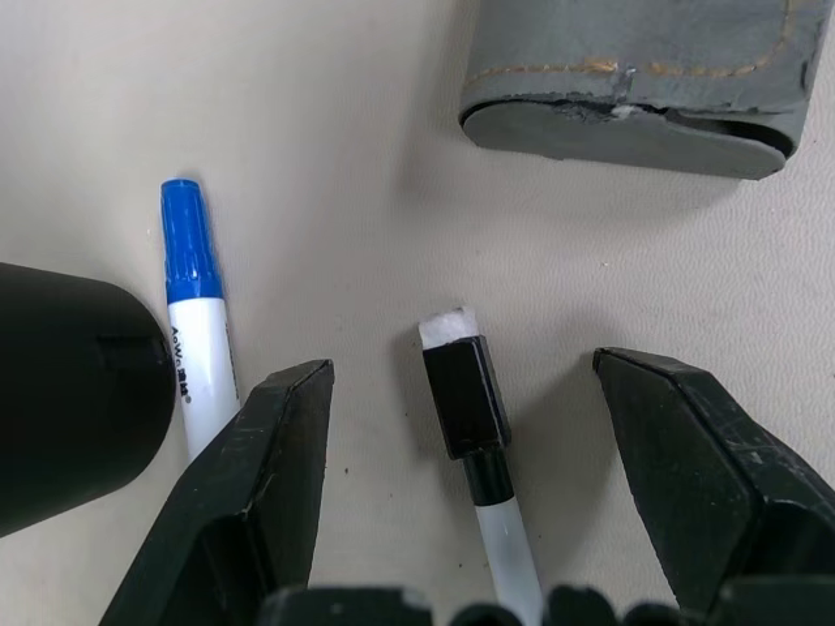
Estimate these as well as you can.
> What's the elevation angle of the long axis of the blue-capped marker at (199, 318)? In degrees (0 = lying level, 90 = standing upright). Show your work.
Ends: upper (180, 179); lower (218, 454)
Axis, lower to upper (right, down, forward): [-0.16, -0.98, 0.07]
Up: [-0.30, -0.01, -0.95]
Result: 0°
